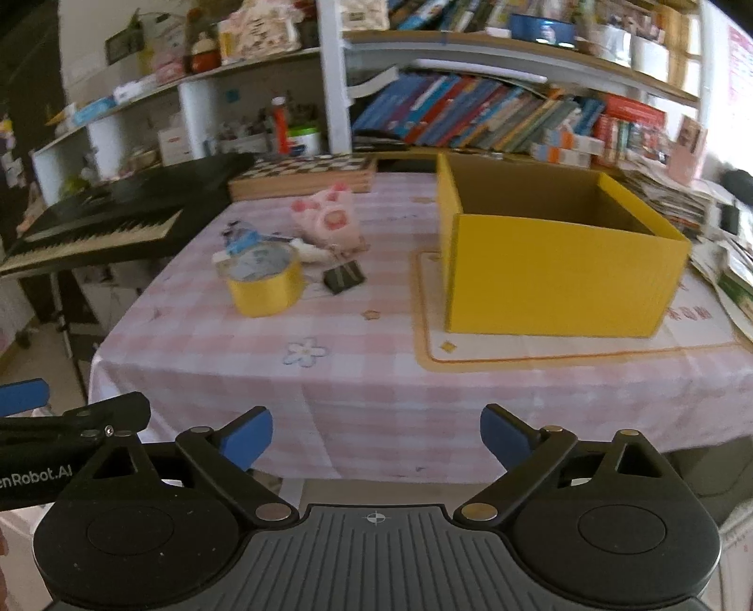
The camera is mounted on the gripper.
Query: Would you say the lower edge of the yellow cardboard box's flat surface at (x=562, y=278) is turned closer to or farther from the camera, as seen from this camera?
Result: Farther.
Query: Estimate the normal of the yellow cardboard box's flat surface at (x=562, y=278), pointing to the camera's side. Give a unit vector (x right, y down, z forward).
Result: (-0.09, 0.61, -0.79)
